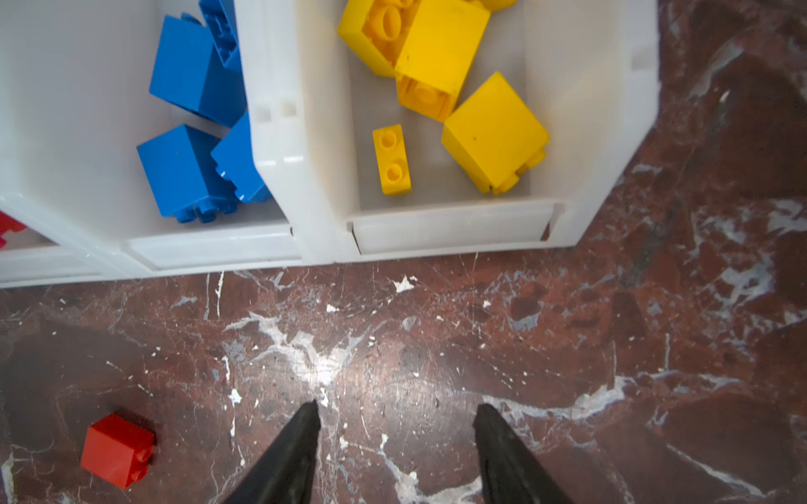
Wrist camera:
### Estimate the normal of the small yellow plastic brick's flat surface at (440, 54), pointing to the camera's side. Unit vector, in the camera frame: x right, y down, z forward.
[-0.05, 0.00, -1.00]

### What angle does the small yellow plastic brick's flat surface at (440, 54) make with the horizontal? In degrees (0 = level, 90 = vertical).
6 degrees

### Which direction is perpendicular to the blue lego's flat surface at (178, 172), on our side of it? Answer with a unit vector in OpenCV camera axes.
[-0.08, 0.09, -0.99]

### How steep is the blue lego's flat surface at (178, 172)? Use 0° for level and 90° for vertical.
1 degree

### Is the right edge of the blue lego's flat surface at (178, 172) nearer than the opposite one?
yes

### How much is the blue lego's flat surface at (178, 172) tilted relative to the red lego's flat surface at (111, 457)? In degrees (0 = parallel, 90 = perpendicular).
1 degree

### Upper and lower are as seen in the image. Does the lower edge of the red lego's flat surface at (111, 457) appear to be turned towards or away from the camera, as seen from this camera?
away

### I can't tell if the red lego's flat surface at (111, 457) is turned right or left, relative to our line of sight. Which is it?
left

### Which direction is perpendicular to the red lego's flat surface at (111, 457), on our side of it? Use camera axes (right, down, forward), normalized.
[-0.09, 0.08, -0.99]

